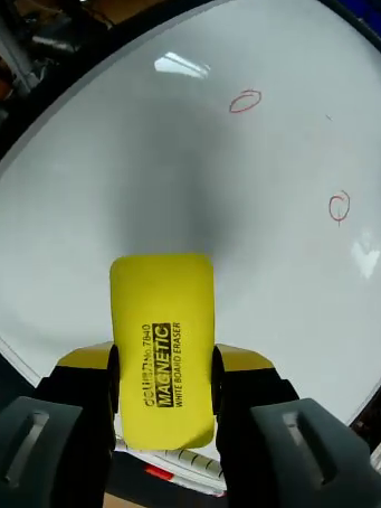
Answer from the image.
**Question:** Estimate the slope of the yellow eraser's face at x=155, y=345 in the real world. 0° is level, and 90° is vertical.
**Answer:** 11 degrees

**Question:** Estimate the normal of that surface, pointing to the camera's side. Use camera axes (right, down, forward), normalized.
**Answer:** [0.11, -0.19, -0.98]

